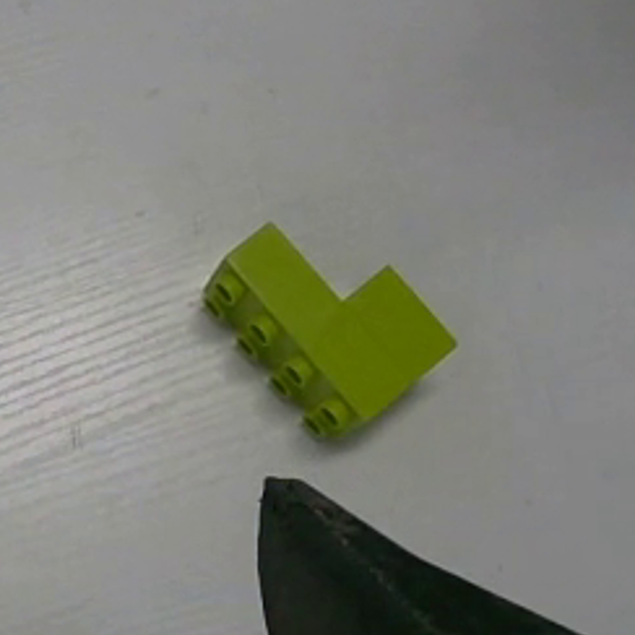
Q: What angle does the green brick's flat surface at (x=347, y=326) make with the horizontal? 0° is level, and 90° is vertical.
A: 1 deg
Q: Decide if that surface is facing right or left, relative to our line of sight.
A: right
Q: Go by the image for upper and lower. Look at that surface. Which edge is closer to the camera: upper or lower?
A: the lower edge
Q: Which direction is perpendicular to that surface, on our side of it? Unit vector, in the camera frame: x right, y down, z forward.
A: [0.29, -0.28, -0.92]
